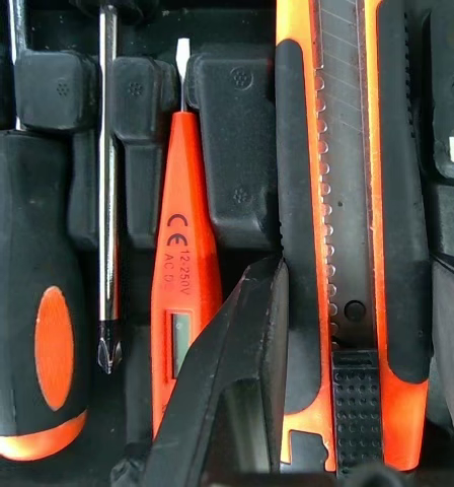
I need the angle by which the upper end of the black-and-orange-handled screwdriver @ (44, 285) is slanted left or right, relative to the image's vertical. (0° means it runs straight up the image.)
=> left by 4°
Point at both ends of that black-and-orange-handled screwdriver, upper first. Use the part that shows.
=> (33, 121) and (55, 453)
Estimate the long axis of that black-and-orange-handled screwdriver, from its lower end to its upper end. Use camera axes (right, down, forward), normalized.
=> x=-0.07, y=-1.00, z=0.04
